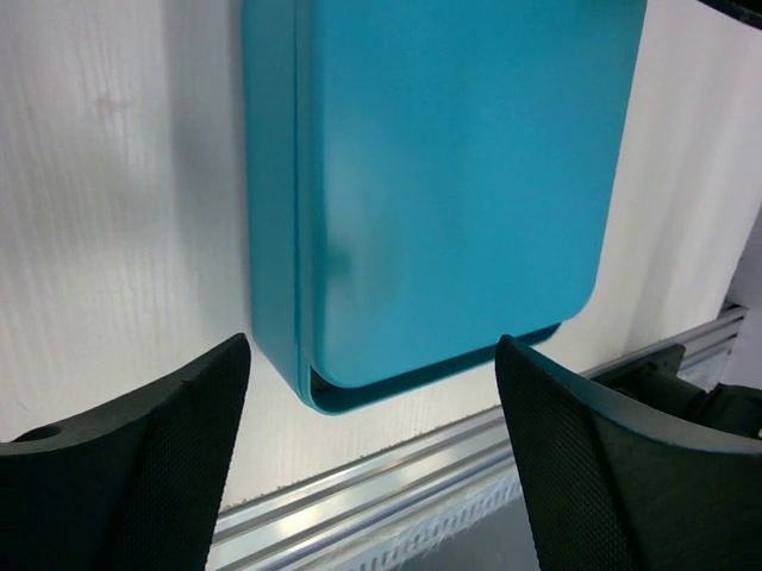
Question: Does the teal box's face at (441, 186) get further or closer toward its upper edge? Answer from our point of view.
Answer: Closer

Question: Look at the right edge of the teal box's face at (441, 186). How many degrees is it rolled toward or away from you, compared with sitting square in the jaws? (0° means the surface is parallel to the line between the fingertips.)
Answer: Away by 33 degrees

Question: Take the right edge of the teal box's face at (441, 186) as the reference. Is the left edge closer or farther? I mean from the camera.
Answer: Closer

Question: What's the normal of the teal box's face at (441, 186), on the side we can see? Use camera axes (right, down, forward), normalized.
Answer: x=0.55, y=0.33, z=-0.77

